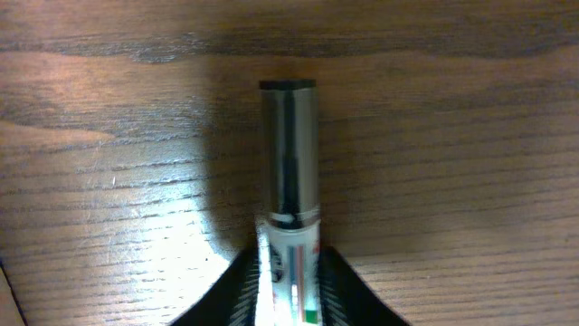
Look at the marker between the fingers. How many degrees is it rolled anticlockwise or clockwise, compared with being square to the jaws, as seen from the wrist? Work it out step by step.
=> Ends: upper <287, 79>; lower <296, 325>
Axis, lower to upper (right, down, forward): [-0.04, -0.98, -0.20]
Fingers: [0.00, -0.42, 0.91]
Result: 3 degrees anticlockwise
